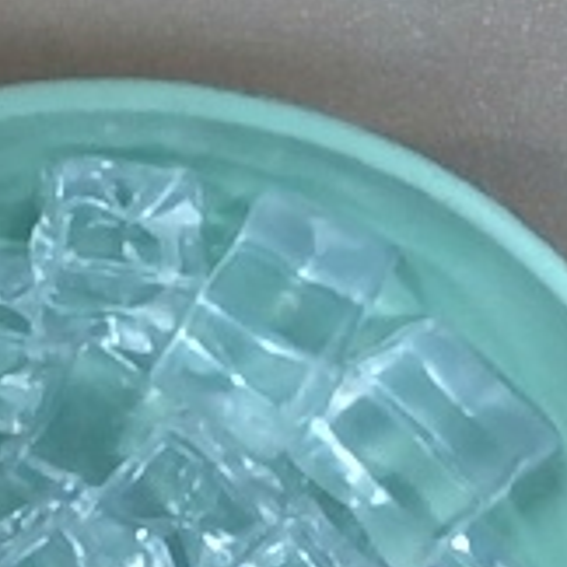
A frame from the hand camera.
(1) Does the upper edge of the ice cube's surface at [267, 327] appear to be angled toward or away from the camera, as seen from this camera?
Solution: Toward.
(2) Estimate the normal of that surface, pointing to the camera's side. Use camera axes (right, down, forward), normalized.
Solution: (-0.12, 0.35, -0.93)
